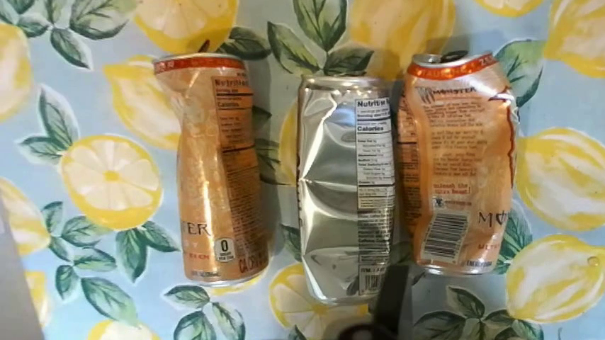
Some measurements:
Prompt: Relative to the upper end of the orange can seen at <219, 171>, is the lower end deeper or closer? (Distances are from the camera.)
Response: Deeper.

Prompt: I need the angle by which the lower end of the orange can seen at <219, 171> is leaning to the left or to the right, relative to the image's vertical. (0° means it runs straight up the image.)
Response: To the right by 4 deg.

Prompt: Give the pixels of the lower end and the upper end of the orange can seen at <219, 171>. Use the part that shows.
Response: <226, 284> and <211, 53>

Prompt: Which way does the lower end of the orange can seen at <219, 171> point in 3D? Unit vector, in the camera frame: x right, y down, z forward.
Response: [0.00, 0.98, 0.18]

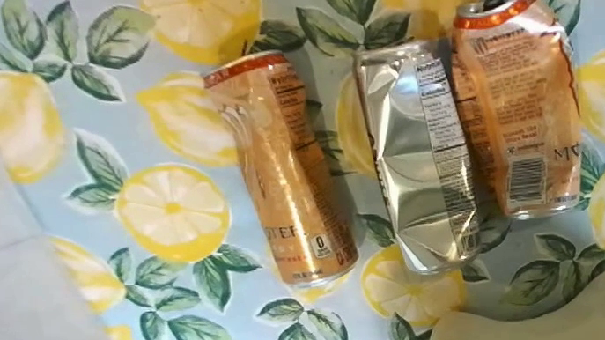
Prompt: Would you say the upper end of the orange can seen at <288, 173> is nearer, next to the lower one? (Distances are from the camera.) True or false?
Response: True.

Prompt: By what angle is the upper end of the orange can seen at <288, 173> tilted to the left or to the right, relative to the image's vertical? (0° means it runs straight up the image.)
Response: To the left by 18 deg.

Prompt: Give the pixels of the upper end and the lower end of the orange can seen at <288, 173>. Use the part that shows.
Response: <249, 55> and <322, 282>

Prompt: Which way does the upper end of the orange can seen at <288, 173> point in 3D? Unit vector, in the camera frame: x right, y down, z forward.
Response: [-0.26, -0.95, -0.16]

